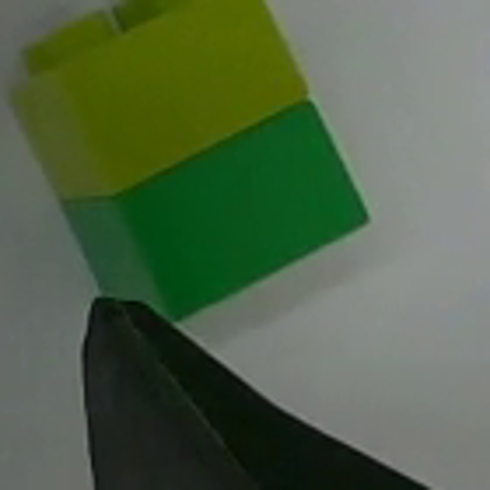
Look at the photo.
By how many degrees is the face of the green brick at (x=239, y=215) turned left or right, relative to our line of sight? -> right by 21 degrees
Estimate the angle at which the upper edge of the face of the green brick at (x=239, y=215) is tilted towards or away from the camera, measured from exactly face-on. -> 0 degrees
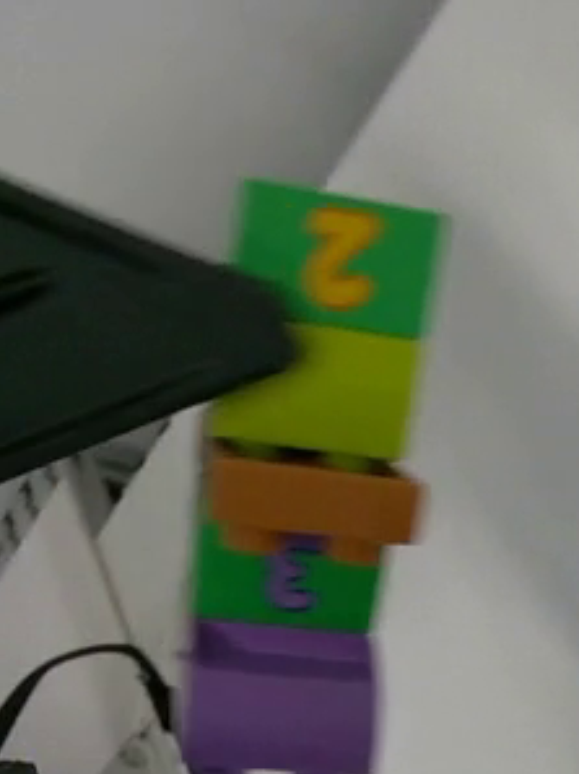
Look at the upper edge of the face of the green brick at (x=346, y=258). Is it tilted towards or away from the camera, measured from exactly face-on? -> away
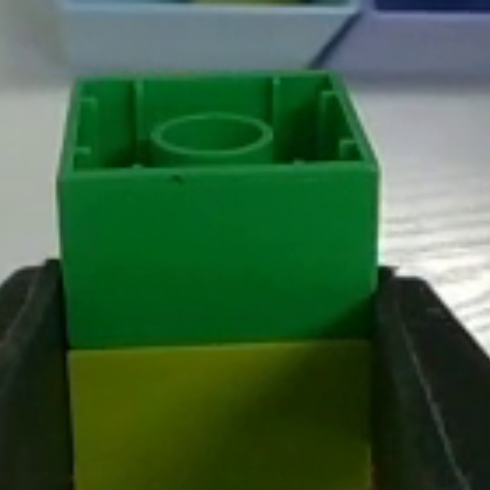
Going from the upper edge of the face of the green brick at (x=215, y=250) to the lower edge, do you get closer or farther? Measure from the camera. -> farther
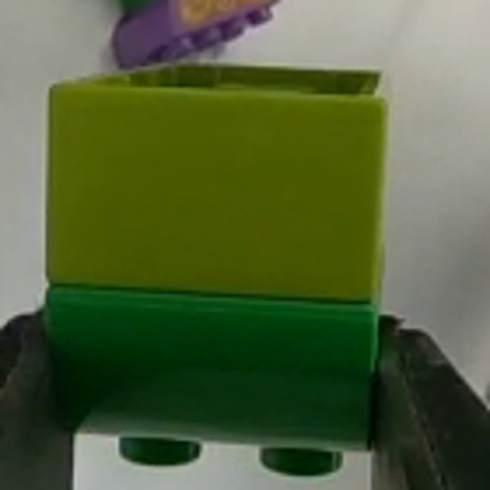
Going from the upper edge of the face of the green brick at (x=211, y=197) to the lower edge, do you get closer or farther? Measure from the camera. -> farther
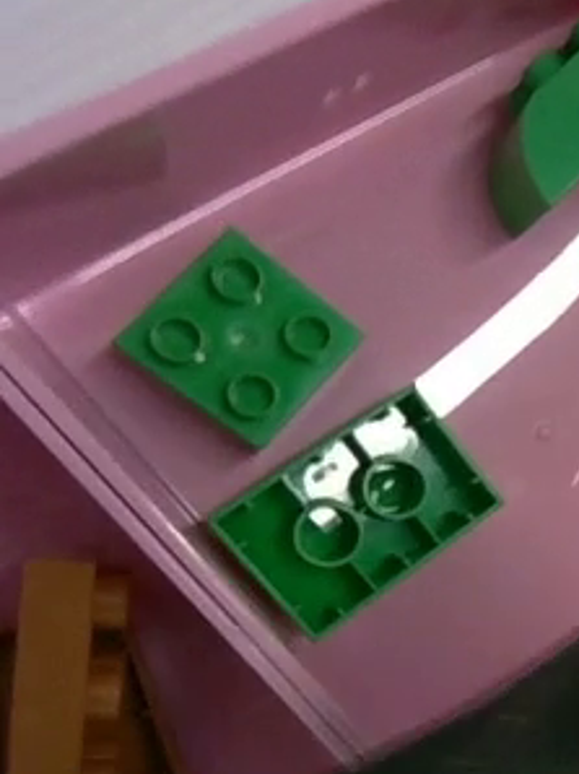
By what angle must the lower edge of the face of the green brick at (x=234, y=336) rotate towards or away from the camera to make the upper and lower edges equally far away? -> turn it away from the camera by 7 degrees
